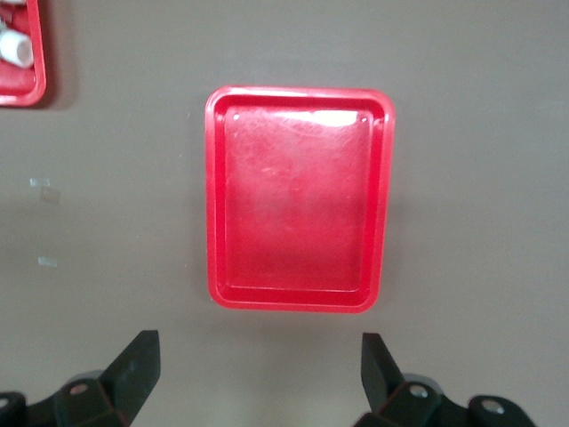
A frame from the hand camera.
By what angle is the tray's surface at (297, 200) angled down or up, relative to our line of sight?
9° down
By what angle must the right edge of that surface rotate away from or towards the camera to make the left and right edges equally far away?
0°
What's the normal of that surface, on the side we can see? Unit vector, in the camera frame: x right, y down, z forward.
x=-0.04, y=0.20, z=-0.98
